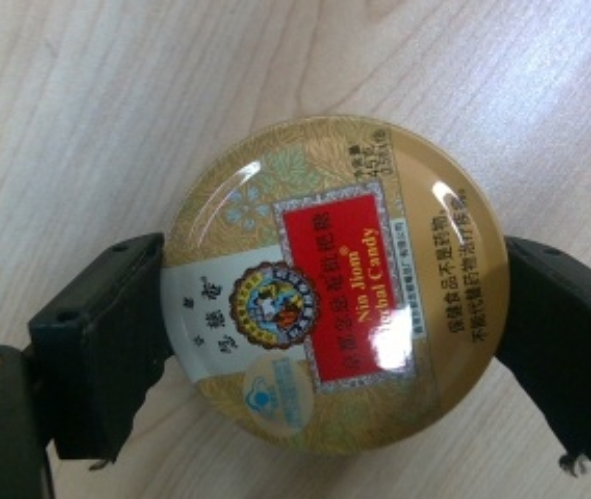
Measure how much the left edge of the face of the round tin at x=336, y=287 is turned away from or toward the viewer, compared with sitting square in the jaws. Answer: Away by 4 degrees.
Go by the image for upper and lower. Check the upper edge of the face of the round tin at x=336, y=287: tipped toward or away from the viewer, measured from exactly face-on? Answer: Toward.
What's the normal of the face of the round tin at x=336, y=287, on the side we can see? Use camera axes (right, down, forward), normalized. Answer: (-0.04, 0.13, -0.99)
